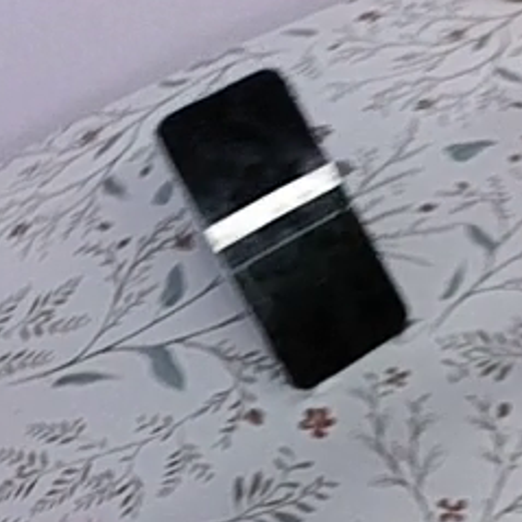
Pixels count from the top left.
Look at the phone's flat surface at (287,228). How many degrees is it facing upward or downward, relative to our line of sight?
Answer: 5 degrees upward
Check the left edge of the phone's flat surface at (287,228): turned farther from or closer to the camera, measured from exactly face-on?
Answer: Closer to the camera
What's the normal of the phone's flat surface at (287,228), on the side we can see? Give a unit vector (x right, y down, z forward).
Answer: (0.22, -0.04, -0.97)
